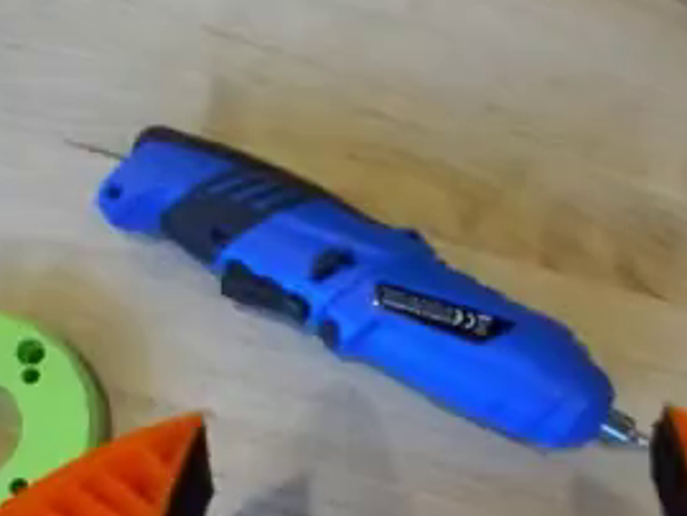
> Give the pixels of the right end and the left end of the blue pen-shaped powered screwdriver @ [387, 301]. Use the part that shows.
[643, 446] and [120, 150]
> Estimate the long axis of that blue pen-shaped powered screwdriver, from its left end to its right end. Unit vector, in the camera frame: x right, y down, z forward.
[0.86, 0.48, -0.19]
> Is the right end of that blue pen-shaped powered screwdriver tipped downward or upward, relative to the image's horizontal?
Down.
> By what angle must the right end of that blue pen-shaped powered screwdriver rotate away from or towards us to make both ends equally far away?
Turn it 8 deg away from us.
